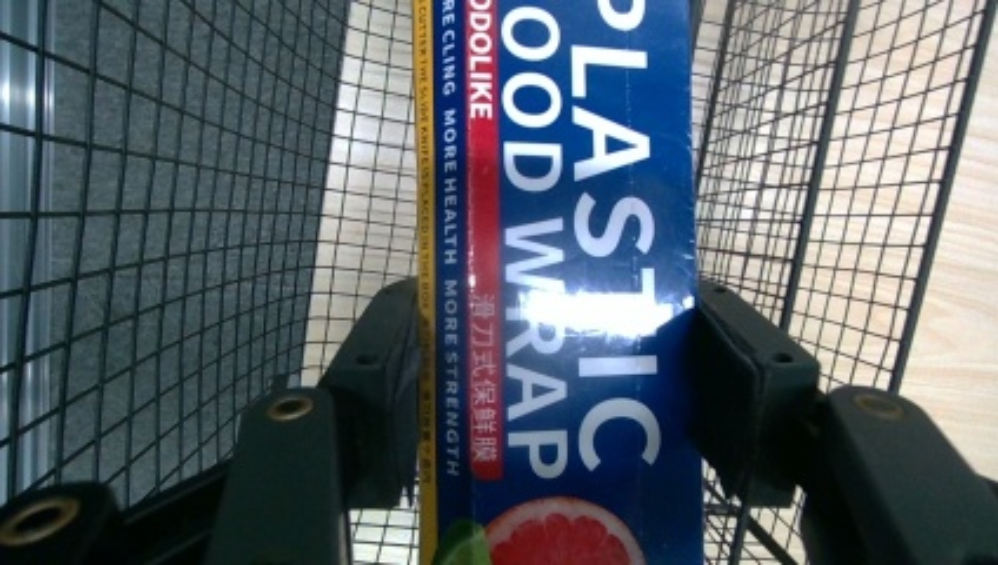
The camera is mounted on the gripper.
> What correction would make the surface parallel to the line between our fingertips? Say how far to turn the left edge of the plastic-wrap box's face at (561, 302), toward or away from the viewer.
turn it 9 deg away from the viewer
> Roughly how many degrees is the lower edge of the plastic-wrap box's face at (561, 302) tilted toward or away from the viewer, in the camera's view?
0 deg
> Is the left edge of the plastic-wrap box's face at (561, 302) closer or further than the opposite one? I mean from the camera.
closer
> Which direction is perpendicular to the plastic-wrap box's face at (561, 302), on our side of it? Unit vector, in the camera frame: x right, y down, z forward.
(0.16, -0.03, -0.99)
